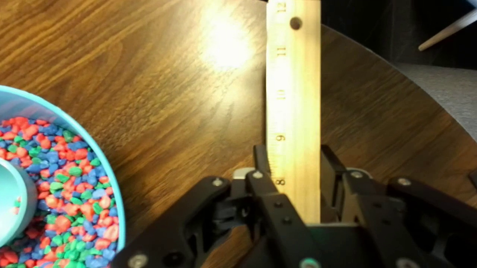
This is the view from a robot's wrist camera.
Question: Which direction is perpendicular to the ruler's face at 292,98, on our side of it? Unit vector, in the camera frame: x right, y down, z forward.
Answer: x=-0.05, y=-0.01, z=-1.00

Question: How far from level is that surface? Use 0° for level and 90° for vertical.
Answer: 4 deg

